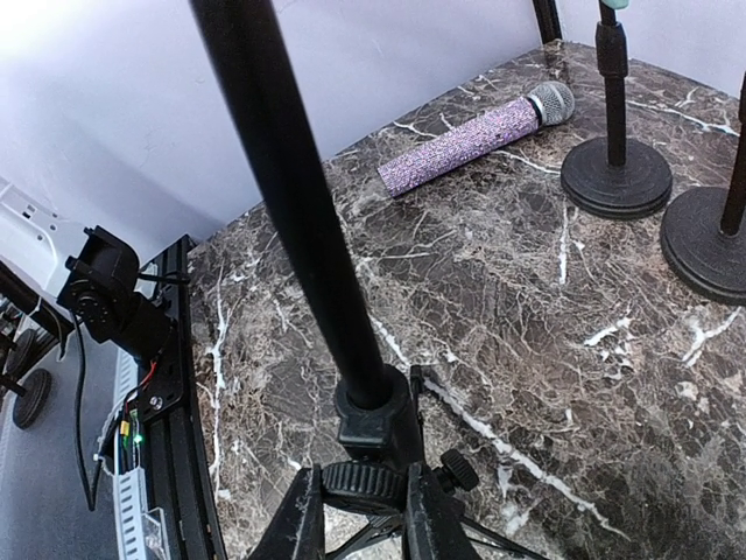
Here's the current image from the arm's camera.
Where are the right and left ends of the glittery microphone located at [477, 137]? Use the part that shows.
[572, 94] and [384, 183]
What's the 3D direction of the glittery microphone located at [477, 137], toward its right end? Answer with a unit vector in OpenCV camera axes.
(0.89, -0.45, -0.13)
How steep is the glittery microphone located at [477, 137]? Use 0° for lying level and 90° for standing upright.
2°.
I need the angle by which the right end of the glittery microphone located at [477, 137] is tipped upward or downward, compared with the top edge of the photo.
25° upward.
